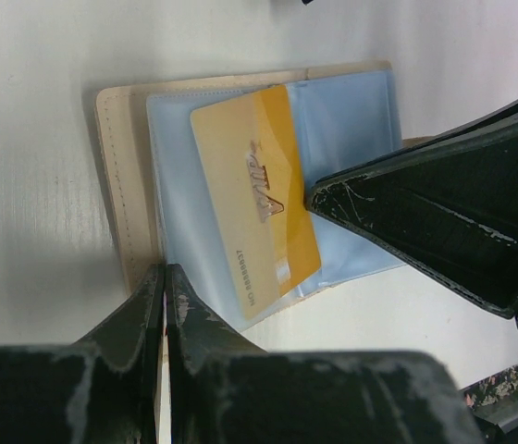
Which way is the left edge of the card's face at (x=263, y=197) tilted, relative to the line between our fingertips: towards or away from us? towards
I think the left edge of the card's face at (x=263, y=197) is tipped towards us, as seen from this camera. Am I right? yep
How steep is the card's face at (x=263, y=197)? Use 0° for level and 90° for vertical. 1 degree
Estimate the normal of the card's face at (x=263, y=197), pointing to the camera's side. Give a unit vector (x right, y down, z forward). [0.64, 0.08, -0.77]
